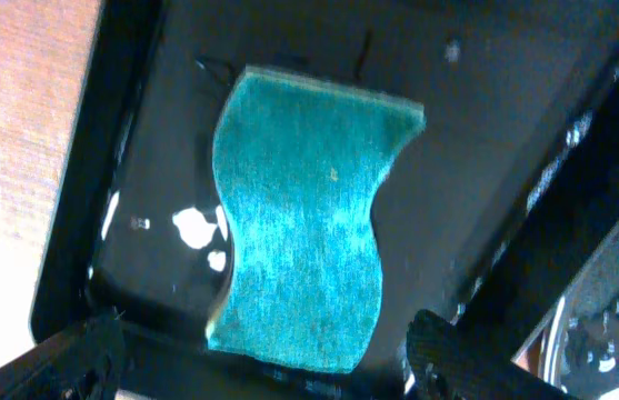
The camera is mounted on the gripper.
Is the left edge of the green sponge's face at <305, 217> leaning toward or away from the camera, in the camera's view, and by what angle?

6 degrees toward

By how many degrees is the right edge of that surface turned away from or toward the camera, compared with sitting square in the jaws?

0 degrees

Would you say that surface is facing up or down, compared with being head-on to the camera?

Down

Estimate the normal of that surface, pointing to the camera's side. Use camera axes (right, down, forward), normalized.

(0.12, 0.30, -0.95)

